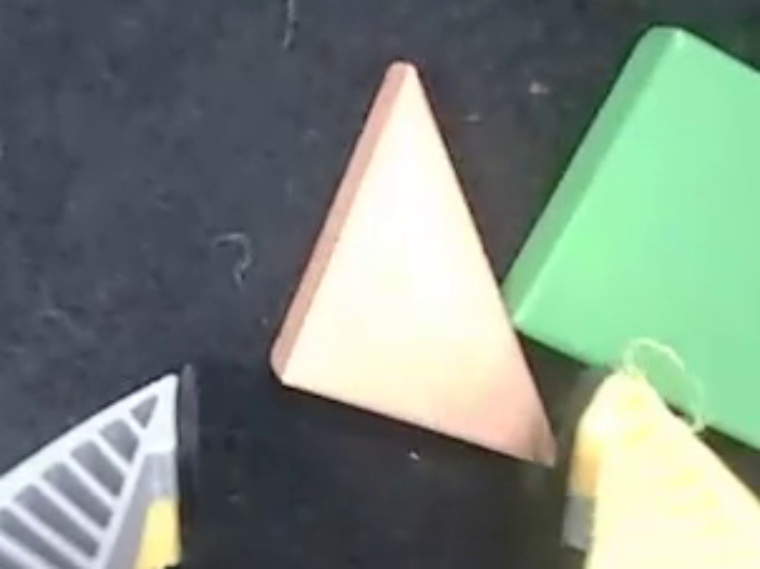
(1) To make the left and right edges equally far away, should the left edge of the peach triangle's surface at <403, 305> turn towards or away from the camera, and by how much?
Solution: Turn it away from the camera by 11°.
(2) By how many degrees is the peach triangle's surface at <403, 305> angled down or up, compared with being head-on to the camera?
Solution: Down by 9°.
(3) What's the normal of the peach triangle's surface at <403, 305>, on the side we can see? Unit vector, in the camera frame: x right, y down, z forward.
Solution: x=0.16, y=0.14, z=-0.98
